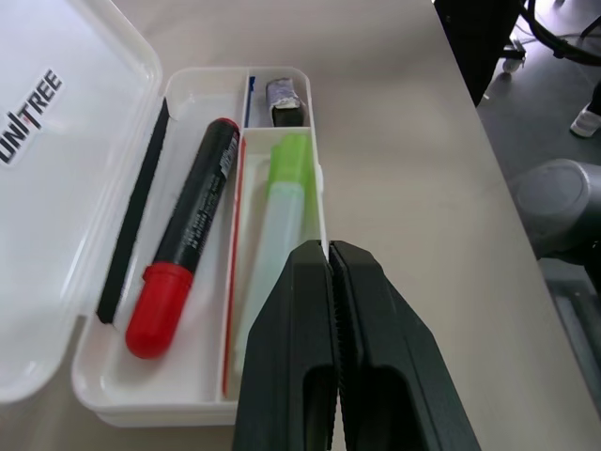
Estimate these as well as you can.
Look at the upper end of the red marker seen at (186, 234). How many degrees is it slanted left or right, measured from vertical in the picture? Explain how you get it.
Ends: upper (229, 119); lower (140, 357)
Result: 20° right
